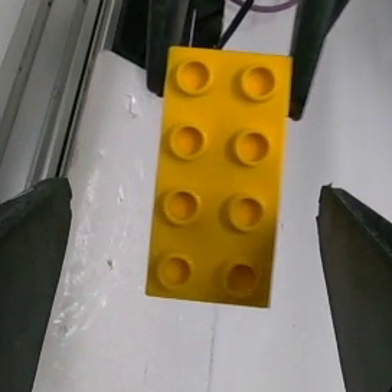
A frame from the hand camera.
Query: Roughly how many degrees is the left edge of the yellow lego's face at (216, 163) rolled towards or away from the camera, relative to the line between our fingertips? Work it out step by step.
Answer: Normal (right, down, forward): (-0.08, 0.04, -1.00)
Line between the fingertips: (1.00, 0.01, -0.04)
Result: Away from the camera by 2°.
